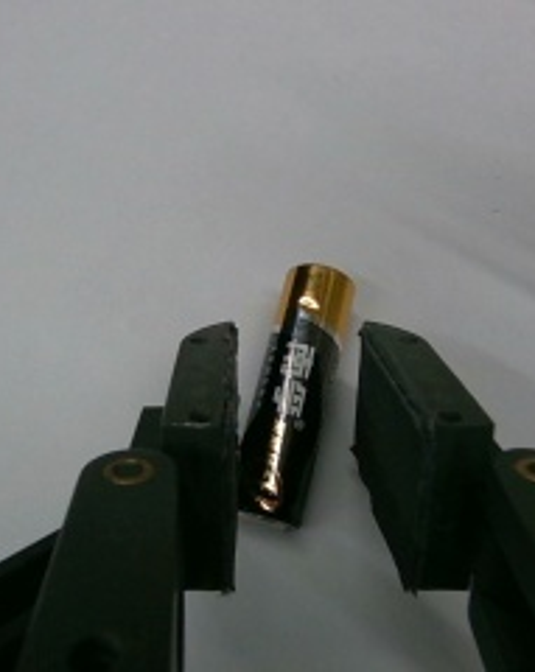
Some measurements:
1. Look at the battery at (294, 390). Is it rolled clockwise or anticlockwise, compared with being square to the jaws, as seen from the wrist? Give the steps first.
Ends: upper (325, 265); lower (261, 519)
Axis, lower to upper (right, down, forward): x=0.25, y=-0.90, z=0.36
Fingers: x=-0.04, y=-0.31, z=0.95
Result: Clockwise.
